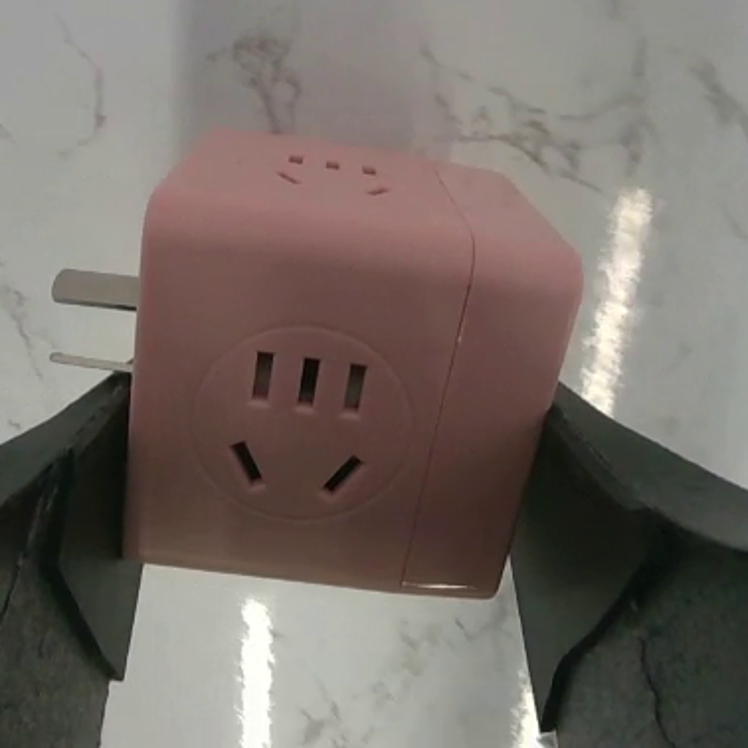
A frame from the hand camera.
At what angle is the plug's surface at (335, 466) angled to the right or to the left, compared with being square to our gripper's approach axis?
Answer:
to the right by 2°
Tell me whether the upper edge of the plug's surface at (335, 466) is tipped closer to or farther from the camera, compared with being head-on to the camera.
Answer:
closer to the camera
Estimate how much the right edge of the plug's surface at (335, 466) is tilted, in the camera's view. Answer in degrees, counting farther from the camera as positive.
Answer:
2
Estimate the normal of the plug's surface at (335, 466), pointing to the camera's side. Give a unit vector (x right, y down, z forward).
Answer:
x=0.07, y=0.42, z=-0.91
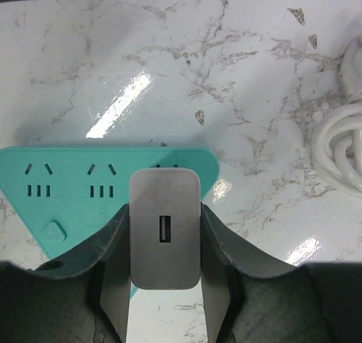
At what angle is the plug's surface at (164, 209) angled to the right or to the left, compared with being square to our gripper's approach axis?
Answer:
to the left by 2°
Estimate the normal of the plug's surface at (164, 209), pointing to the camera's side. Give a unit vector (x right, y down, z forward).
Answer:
x=0.02, y=0.11, z=-0.99
